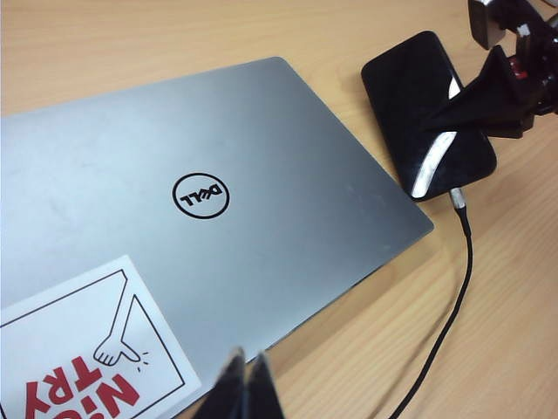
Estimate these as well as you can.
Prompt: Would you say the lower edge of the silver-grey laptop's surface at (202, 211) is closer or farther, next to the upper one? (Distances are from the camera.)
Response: closer

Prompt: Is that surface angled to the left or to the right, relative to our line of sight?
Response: right

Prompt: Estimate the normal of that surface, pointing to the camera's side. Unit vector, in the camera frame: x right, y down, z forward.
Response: [0.28, -0.54, -0.80]

